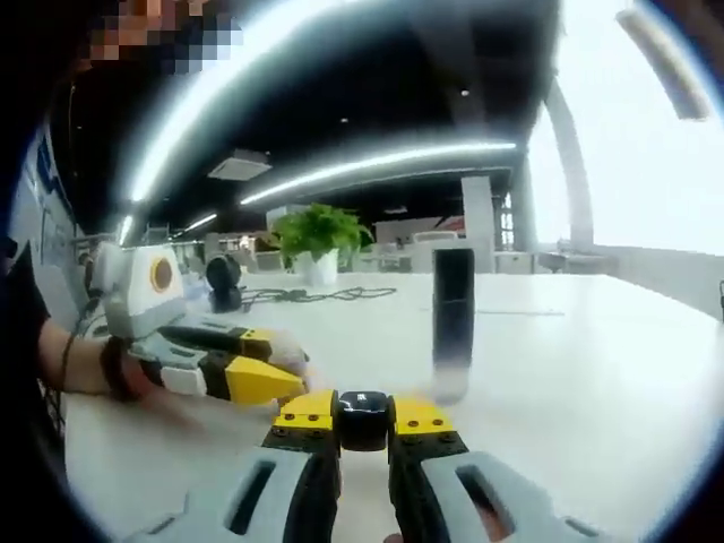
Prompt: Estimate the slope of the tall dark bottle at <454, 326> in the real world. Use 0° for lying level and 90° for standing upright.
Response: 89°.

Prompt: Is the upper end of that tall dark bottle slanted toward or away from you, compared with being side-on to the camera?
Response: Toward.

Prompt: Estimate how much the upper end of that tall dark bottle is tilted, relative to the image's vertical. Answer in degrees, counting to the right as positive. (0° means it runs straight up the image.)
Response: 2

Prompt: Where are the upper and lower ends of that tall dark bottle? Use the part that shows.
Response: <454, 248> and <449, 404>

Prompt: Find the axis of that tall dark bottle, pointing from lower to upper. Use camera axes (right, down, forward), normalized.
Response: [-0.06, -0.99, -0.08]

